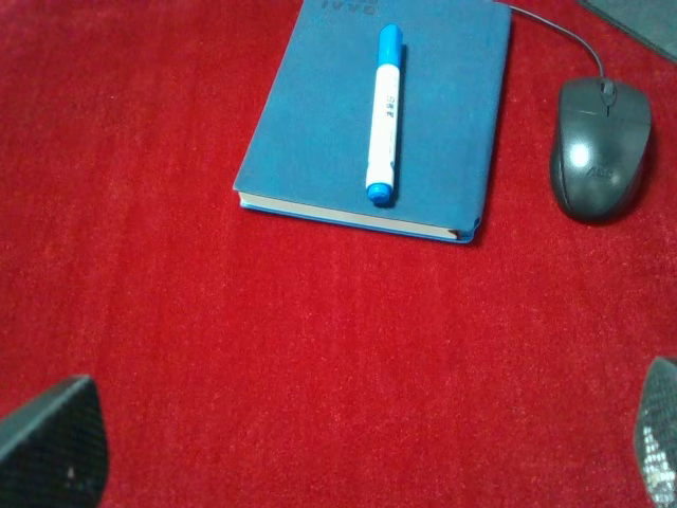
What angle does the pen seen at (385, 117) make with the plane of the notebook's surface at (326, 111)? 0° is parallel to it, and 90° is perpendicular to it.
1°
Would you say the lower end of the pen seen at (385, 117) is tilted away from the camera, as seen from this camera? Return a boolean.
False
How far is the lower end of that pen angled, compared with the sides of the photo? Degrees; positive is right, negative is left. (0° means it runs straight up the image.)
-4
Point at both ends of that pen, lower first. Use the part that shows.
(379, 204) and (391, 24)
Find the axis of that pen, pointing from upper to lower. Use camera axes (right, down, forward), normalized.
(-0.09, 0.86, -0.50)
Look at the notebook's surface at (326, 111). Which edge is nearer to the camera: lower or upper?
The lower edge
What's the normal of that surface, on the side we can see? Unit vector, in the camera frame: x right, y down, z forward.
(-0.03, -0.50, -0.87)
